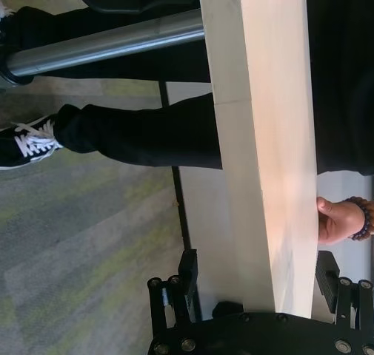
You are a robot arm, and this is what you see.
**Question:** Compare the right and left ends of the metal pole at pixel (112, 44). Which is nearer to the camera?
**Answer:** the right end

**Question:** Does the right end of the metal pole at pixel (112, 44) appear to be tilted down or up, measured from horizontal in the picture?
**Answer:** up

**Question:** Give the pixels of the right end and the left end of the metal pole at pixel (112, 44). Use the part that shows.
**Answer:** (202, 24) and (7, 66)

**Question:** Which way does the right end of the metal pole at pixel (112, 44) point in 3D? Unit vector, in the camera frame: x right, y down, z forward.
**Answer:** [0.89, -0.04, -0.45]

